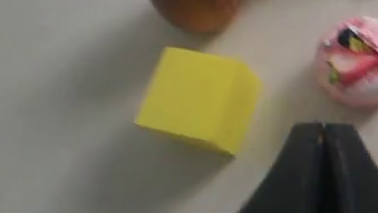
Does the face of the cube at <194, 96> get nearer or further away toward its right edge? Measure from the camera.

Nearer.

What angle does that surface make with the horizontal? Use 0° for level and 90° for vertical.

2°.

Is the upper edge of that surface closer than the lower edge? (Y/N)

N

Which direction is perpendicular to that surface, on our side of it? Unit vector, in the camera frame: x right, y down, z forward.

[-0.43, -0.31, -0.85]

